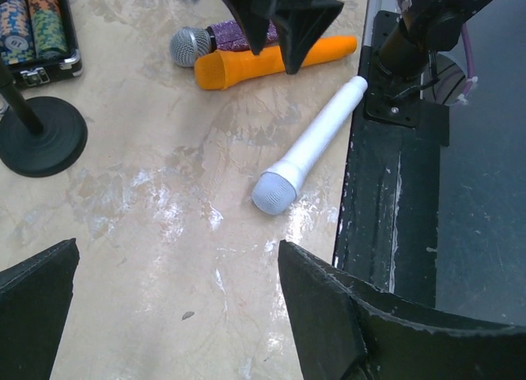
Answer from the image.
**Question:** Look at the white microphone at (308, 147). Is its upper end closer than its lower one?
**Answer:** no

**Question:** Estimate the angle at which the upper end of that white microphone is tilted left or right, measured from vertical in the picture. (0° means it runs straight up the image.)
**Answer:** right by 37°

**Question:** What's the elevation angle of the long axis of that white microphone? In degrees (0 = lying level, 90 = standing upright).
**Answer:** 7°

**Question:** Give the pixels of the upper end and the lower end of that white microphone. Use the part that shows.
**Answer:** (362, 77) and (261, 210)

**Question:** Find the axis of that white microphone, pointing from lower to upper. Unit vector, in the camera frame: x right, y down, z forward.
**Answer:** x=0.52, y=-0.68, z=0.52

